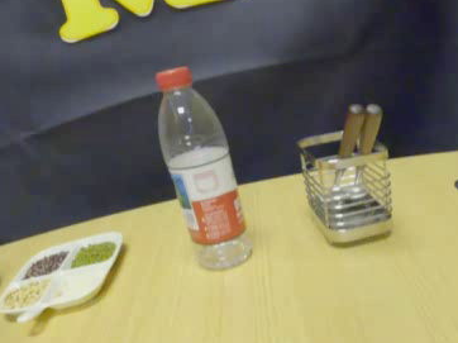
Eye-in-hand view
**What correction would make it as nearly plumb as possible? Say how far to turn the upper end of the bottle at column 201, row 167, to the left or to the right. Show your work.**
Ends: upper column 172, row 68; lower column 228, row 267
Axis, lower to upper (right, down, forward): (-0.21, -0.96, -0.17)
Up: (-0.23, -0.93, -0.30)
Result: Turn it left by 3 degrees

